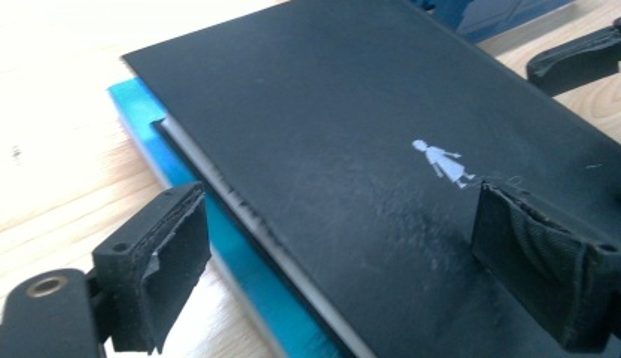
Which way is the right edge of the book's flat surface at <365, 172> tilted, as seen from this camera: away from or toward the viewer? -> Away
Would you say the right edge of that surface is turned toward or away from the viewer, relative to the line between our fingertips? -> Away
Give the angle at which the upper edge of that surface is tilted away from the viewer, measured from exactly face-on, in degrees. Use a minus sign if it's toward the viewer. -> 33
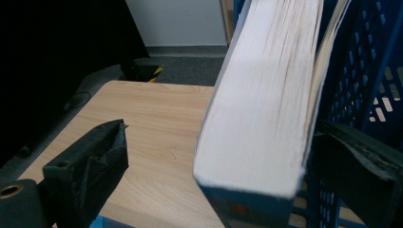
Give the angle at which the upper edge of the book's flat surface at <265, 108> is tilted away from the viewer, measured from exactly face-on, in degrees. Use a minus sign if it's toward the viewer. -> 41
